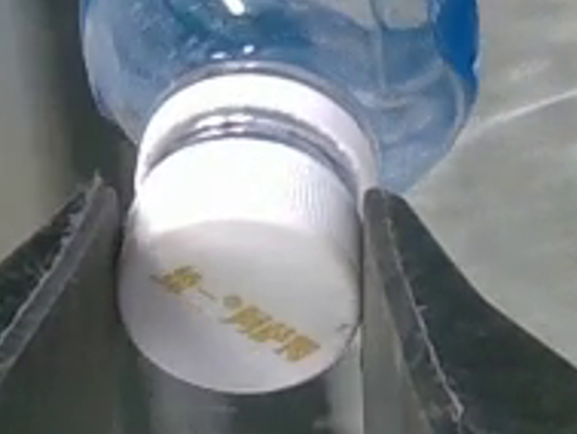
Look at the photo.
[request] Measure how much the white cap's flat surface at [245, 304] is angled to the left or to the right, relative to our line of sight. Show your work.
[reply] Normal (right, down, forward): [-0.04, 0.60, -0.80]
Result: Left by 5 deg
